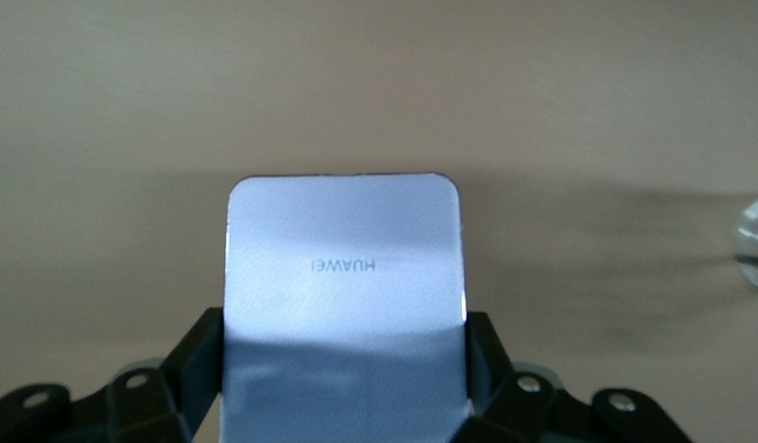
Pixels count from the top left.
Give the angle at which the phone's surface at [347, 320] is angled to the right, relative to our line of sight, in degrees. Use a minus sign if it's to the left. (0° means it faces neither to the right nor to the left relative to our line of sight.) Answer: -6
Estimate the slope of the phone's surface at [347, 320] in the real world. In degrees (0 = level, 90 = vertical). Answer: 18°.
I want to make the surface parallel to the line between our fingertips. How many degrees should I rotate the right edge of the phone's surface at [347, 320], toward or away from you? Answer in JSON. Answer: {"turn": "away", "degrees": 2}
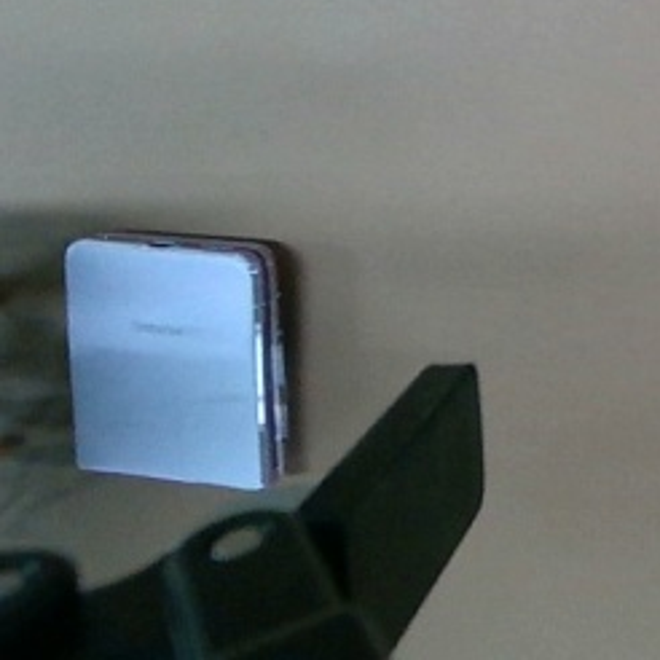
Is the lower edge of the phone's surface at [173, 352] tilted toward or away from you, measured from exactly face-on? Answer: Away.
